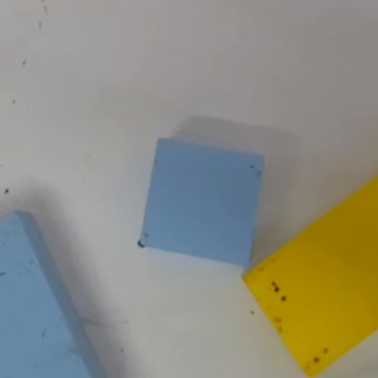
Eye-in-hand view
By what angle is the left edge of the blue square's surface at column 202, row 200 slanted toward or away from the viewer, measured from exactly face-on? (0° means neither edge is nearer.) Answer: Away by 2 degrees.
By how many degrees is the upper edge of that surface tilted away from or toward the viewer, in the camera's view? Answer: Away by 6 degrees.
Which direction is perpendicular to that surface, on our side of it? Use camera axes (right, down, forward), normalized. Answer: (-0.06, -0.12, -0.99)
